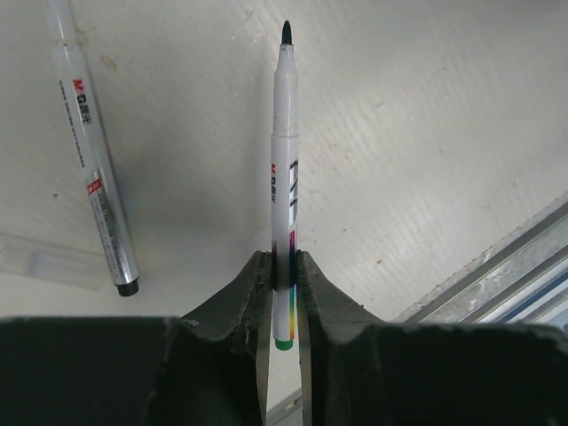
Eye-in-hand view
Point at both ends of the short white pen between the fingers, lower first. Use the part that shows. <282, 350> and <286, 21>
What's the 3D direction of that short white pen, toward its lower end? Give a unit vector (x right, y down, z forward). (-0.01, 0.94, 0.33)
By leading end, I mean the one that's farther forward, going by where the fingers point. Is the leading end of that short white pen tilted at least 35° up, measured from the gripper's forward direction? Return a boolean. True
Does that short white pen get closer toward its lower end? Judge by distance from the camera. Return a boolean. False
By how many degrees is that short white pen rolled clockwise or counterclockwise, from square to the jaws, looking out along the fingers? 1° clockwise.
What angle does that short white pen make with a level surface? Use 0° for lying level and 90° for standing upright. 3°.
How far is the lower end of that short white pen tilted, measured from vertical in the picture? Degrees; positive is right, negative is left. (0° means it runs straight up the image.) -1
